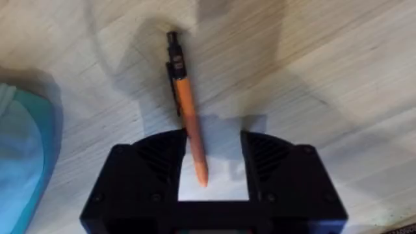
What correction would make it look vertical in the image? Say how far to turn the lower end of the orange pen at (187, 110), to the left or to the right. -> turn it 14 degrees left
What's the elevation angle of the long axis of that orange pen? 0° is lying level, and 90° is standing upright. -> 0 degrees
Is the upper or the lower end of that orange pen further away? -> lower
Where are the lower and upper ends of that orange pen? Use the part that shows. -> (206, 186) and (168, 32)
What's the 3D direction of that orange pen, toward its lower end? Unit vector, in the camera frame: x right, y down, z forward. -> x=0.18, y=0.86, z=0.48
